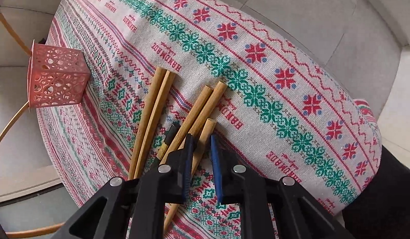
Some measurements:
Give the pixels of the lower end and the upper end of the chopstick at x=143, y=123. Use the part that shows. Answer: x=130, y=180 and x=161, y=67
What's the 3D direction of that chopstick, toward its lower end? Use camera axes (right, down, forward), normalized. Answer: x=-0.38, y=0.88, z=0.30
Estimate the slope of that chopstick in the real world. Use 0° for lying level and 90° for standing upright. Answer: 1 degree
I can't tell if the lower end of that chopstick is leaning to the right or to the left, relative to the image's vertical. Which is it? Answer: left
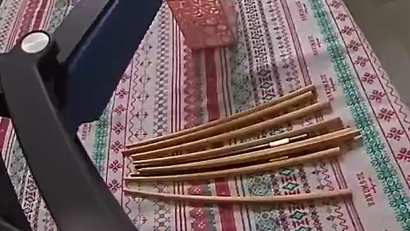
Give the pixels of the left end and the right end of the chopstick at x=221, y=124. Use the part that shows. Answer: x=122, y=150 and x=316, y=89
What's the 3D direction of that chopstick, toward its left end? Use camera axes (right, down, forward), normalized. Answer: x=-0.93, y=0.34, z=0.16
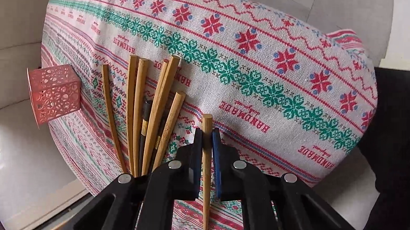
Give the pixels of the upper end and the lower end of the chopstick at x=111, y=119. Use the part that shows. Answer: x=104, y=64 and x=125, y=172
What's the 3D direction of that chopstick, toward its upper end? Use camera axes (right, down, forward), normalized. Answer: x=0.01, y=-0.93, z=-0.38
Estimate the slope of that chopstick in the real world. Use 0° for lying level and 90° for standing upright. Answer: 0 degrees
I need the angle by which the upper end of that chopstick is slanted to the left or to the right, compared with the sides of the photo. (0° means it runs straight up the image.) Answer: 11 degrees left
